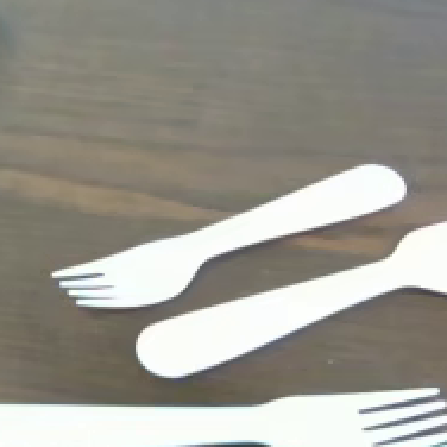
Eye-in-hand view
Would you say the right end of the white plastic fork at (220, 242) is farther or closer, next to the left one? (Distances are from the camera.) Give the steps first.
Ends: right (399, 168); left (64, 306)
Axis, left to right (right, down, forward): [0.74, -0.30, 0.61]
Result: farther
